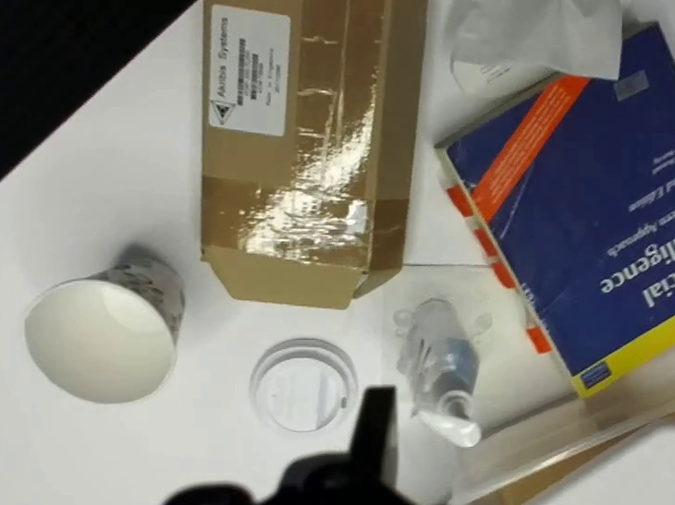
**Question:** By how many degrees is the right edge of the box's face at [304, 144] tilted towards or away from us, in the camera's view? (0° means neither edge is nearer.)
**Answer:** towards us by 11 degrees

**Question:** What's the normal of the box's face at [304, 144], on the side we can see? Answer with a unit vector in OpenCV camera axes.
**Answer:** [-0.14, 0.21, -0.97]

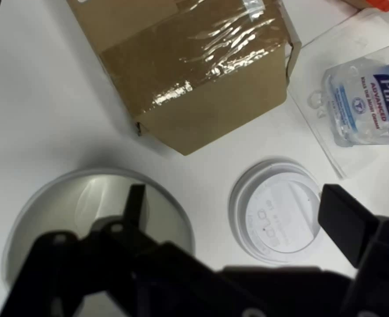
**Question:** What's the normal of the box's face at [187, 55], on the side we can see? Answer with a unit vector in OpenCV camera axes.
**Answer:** [0.08, 0.13, -0.99]

